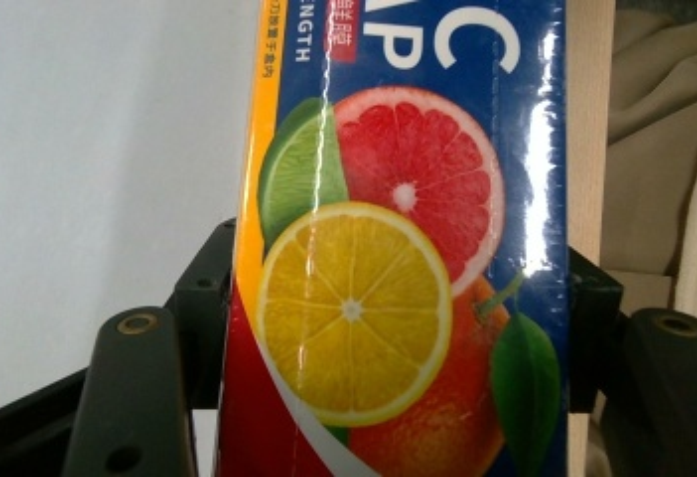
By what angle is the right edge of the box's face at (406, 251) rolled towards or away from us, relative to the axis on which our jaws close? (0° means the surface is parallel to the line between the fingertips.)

Towards us by 4°.

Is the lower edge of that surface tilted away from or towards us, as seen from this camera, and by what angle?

Towards us by 4°.

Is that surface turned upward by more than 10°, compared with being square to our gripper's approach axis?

Yes.

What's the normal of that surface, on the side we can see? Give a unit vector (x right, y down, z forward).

x=-0.03, y=-0.09, z=-1.00

